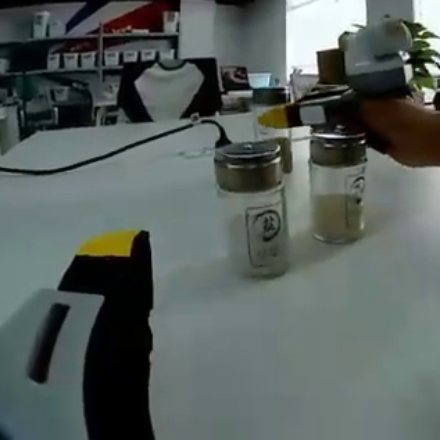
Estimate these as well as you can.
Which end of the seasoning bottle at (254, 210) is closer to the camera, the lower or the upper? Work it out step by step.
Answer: Ends: upper (246, 142); lower (264, 278)
Axis, lower to upper (right, down, forward): x=-0.14, y=-0.91, z=-0.38
Result: The upper end.
